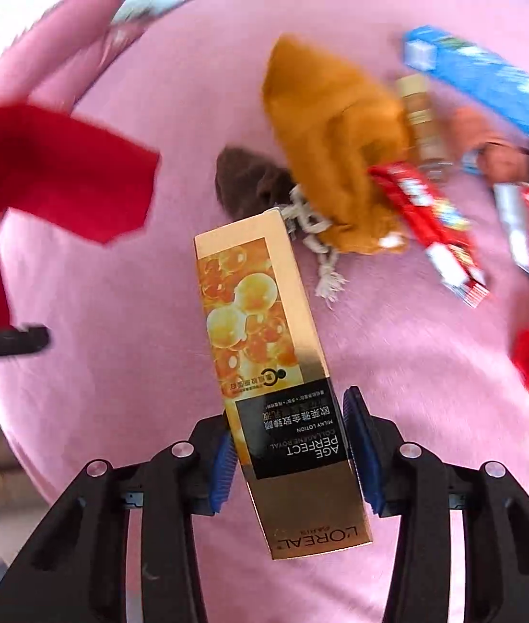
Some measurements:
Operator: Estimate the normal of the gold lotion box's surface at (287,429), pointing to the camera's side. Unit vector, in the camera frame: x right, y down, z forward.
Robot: [-0.20, -0.22, -0.95]
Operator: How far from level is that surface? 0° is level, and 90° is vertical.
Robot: 6°
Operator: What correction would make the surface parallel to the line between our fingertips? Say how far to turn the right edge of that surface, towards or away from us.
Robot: turn it 6° away from us
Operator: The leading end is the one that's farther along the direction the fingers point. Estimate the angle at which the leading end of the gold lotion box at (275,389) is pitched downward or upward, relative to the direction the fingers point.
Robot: 64° upward
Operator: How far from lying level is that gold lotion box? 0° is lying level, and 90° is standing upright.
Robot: 2°
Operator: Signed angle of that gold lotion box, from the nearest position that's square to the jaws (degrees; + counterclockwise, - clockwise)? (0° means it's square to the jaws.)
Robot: 14
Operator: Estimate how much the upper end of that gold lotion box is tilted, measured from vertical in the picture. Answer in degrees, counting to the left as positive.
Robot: 13
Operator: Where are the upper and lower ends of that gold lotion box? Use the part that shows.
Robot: (240,216) and (318,558)
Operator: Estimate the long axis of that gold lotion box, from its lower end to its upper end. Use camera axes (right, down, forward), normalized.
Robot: [-0.20, -0.95, 0.25]
